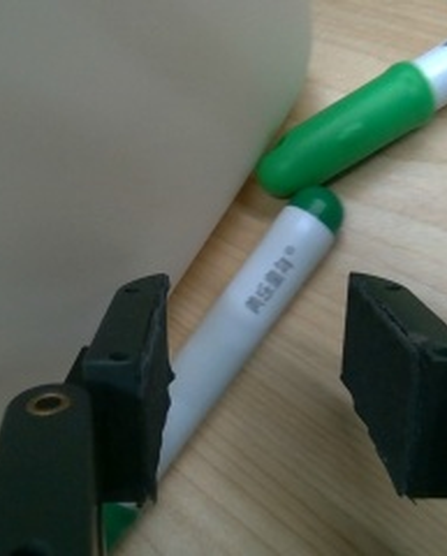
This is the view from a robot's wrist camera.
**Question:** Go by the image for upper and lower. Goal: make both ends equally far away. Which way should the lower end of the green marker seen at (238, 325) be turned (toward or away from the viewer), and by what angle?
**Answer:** Turn it away from the viewer by 3°.

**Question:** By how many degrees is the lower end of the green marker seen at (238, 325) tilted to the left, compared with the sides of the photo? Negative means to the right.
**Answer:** 33

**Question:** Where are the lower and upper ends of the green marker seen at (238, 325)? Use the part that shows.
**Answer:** (145, 466) and (327, 189)

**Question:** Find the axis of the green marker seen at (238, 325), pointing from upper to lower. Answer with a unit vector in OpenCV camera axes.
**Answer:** (-0.55, 0.83, -0.10)

